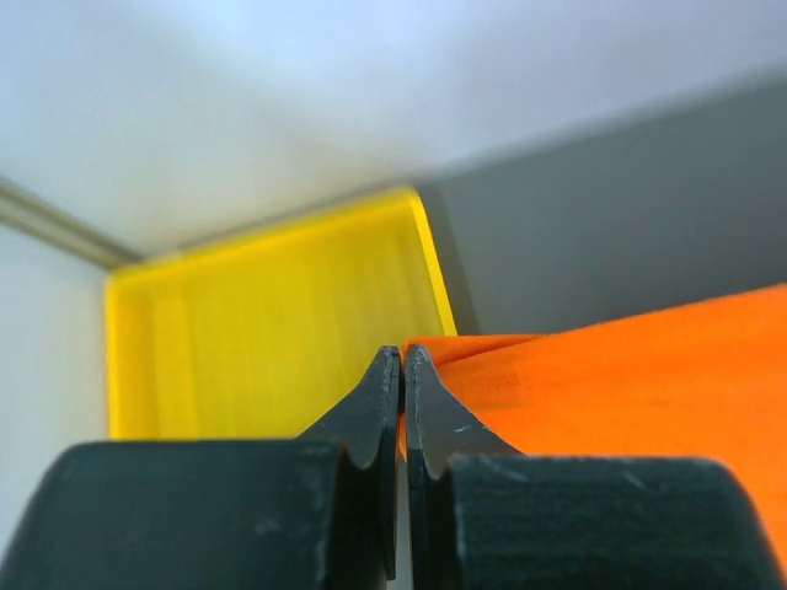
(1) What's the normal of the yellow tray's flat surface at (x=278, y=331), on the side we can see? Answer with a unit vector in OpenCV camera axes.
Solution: (-0.17, -0.25, -0.95)
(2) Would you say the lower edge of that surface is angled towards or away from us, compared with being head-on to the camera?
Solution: towards us
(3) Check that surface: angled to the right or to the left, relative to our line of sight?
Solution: to the left
